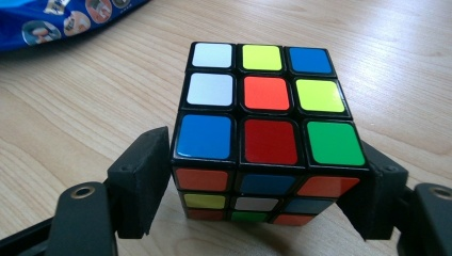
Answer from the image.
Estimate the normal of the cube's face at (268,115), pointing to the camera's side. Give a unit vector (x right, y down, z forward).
x=0.06, y=-0.56, z=-0.83
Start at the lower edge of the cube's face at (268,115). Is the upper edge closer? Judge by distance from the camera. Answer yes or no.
No.
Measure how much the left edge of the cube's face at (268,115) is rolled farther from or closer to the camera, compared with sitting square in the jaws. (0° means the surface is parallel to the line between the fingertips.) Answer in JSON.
{"direction": "closer", "degrees": 3}
